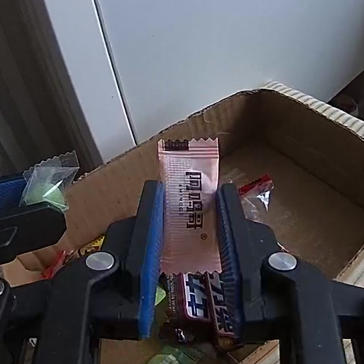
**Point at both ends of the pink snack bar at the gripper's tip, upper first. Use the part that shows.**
[189, 139] and [189, 273]

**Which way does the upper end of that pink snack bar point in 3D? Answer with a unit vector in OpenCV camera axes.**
x=0.01, y=-1.00, z=0.09

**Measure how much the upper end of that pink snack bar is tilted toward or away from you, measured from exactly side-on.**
1° away

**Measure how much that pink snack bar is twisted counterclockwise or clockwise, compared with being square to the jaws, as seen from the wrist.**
0°

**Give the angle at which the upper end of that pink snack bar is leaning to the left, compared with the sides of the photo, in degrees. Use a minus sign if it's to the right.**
0

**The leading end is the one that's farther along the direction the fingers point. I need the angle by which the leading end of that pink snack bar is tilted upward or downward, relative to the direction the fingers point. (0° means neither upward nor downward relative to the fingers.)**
57° up

